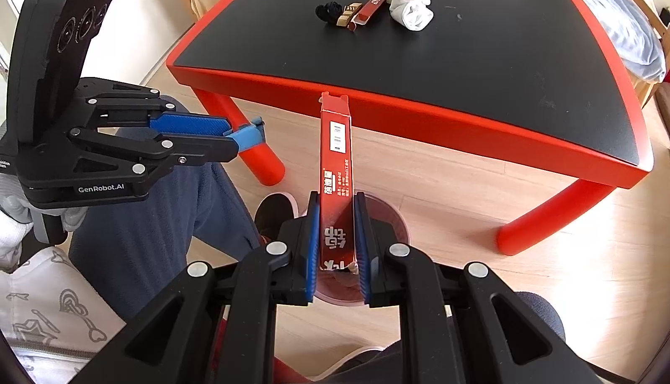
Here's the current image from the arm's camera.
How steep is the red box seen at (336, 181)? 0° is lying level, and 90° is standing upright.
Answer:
1 degree.
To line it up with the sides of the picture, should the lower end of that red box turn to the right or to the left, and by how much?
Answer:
Turn it right by 1 degree.
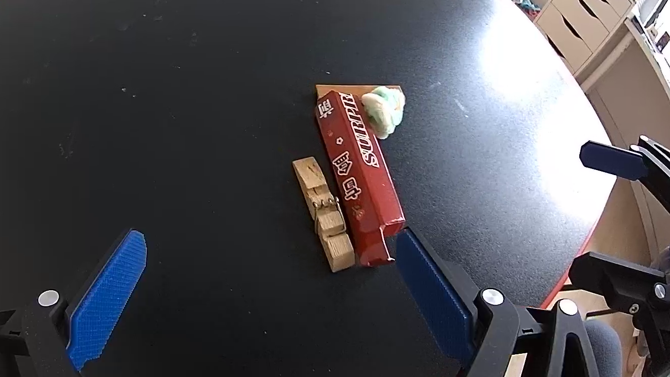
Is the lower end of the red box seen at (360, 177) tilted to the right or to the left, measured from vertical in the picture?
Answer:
Right.
